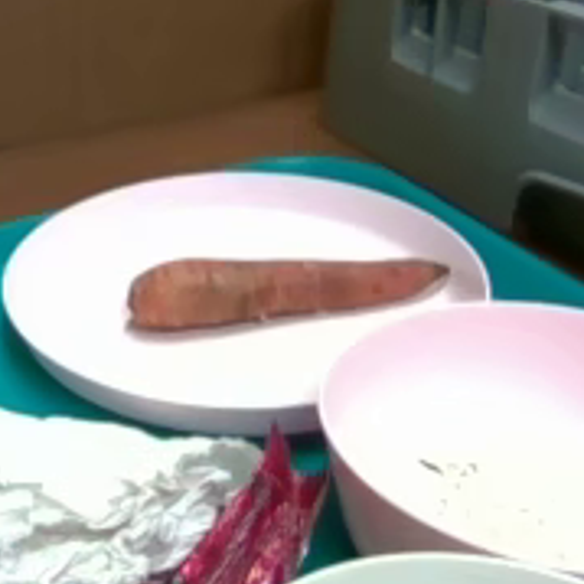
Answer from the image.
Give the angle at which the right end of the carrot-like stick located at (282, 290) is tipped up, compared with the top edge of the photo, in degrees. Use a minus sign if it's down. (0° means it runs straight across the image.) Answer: 4
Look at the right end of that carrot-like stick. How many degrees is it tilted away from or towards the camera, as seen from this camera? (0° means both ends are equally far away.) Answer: 24° away
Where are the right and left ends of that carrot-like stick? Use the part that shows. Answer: (449, 279) and (128, 299)
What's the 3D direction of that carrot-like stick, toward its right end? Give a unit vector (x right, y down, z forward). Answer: [0.91, -0.06, 0.41]
